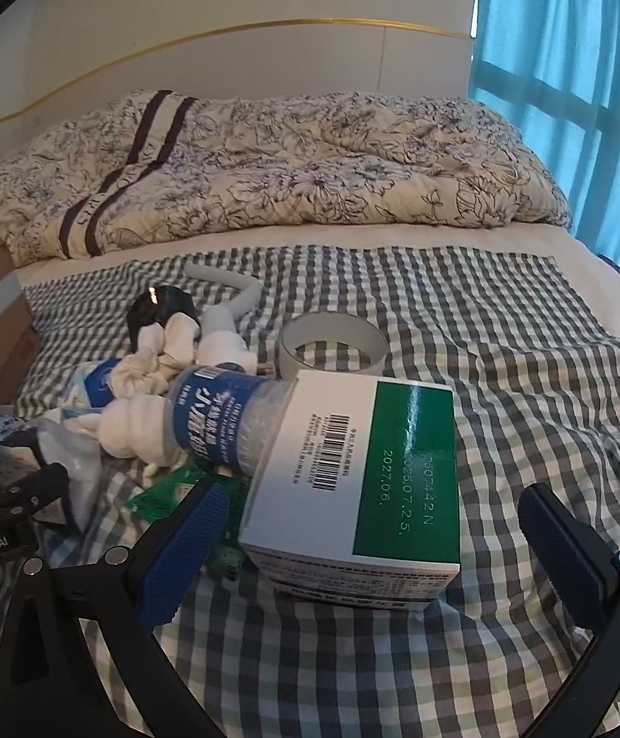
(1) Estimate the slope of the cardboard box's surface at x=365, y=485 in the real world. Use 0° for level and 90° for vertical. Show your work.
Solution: Normal (right, down, forward): (-0.08, -0.74, -0.66)
Up: (-0.08, -0.76, -0.64)
Result: 1 deg
